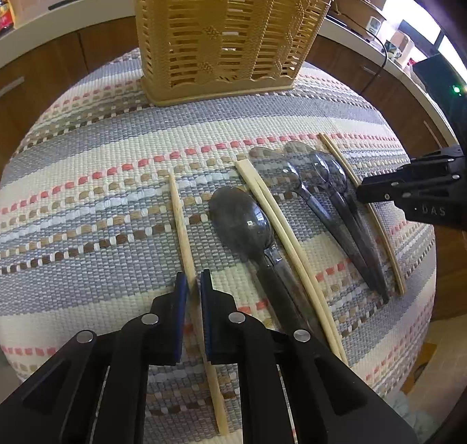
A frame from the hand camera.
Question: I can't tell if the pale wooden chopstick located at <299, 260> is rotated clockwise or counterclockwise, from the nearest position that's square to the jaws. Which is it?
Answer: CCW.

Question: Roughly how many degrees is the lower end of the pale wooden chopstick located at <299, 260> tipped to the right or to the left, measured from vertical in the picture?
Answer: Right by 26°.

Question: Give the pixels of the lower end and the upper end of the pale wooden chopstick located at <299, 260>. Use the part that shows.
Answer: <342, 366> and <239, 159>

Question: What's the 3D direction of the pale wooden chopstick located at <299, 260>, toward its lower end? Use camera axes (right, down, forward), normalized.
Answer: x=0.48, y=0.86, z=-0.20

